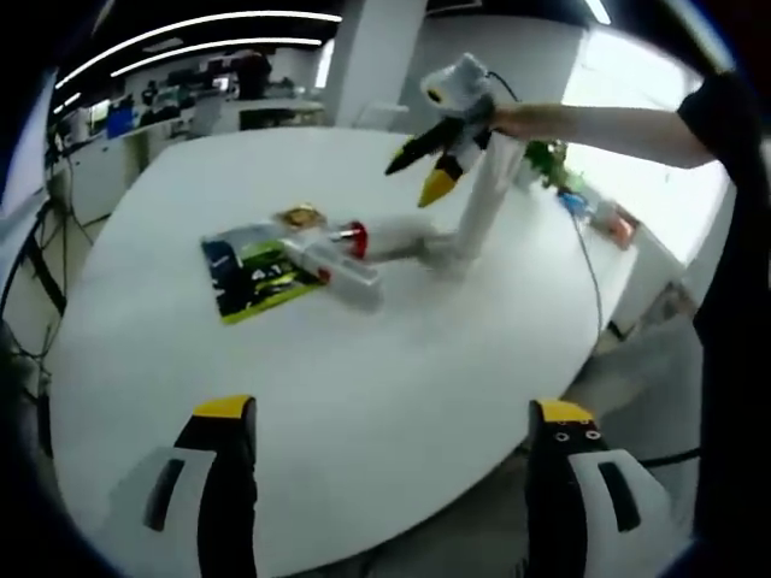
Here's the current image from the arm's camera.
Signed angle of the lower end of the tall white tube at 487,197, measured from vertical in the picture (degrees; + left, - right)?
24
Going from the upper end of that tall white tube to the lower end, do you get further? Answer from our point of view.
yes
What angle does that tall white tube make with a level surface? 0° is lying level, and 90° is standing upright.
87°
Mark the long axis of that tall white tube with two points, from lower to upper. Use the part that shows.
459,258 and 513,136
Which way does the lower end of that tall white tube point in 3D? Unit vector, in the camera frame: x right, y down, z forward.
x=-0.23, y=0.73, z=0.64
